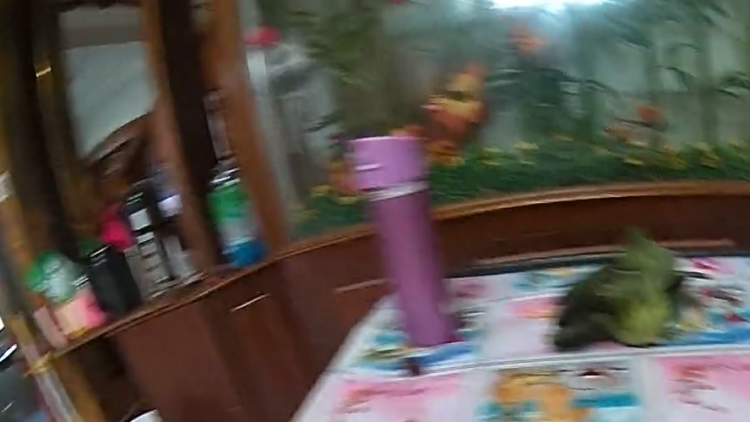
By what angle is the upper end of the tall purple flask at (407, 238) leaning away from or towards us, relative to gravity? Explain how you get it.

Ends: upper (382, 132); lower (435, 345)
Axis, lower to upper (right, down, forward): x=-0.27, y=-0.95, z=-0.14
Up: x=-0.25, y=-0.96, z=-0.14
Result: 0°

